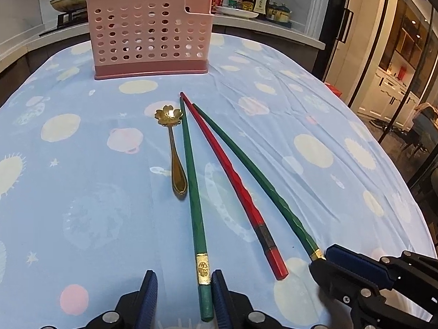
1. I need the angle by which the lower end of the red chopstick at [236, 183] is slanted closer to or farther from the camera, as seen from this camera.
closer by 43°
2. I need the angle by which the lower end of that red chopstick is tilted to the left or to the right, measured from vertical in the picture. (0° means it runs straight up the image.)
right by 29°
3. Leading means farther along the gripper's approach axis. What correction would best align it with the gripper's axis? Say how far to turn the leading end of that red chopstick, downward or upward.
turn it down by 43°
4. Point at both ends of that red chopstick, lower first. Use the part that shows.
[283, 278] and [180, 92]
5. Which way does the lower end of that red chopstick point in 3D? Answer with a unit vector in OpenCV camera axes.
[0.37, 0.68, -0.63]
